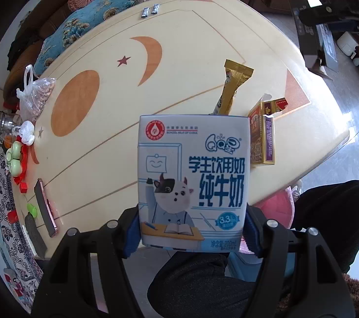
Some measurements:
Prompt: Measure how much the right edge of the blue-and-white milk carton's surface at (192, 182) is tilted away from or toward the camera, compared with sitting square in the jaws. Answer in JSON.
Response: {"direction": "toward", "degrees": 4}

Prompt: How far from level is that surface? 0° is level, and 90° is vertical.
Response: 8 degrees

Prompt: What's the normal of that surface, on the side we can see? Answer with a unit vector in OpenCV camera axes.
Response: x=-0.15, y=0.03, z=-0.99

